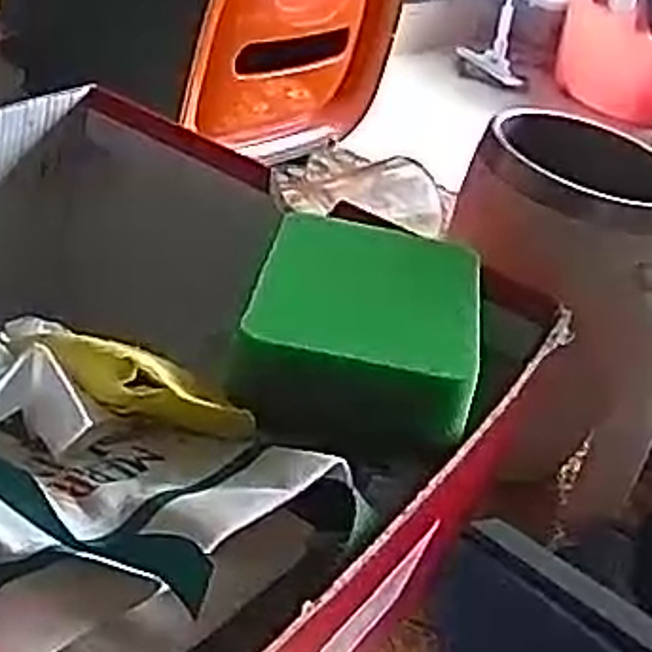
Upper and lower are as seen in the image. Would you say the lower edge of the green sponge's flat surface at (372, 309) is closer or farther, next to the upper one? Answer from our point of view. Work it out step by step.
Normal (right, down, forward): (0.20, -0.88, -0.42)
Result: Closer.
